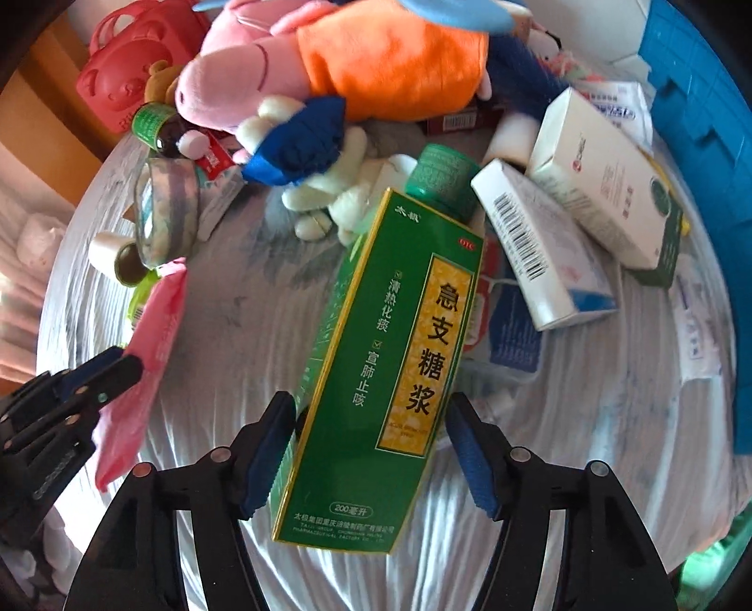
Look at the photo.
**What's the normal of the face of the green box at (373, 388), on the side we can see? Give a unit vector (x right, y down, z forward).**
x=0.27, y=-0.16, z=-0.95

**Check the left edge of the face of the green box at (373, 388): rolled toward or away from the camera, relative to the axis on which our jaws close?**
Toward

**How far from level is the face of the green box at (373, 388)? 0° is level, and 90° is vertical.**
24 degrees

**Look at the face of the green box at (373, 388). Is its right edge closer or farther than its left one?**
Farther

